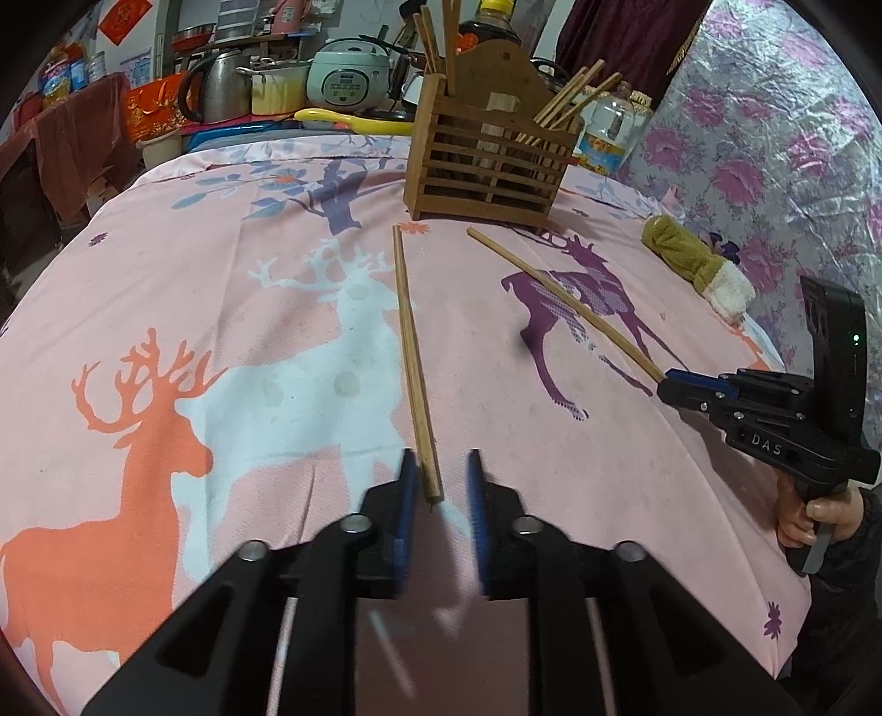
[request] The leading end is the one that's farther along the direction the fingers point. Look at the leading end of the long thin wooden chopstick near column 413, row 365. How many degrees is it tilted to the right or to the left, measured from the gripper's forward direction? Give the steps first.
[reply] Ends: upper column 395, row 225; lower column 434, row 504
Axis, lower to upper (right, down, forward): [-0.16, -0.75, 0.65]
Fingers: [-0.01, -0.22, 0.98]
Result: 11° left
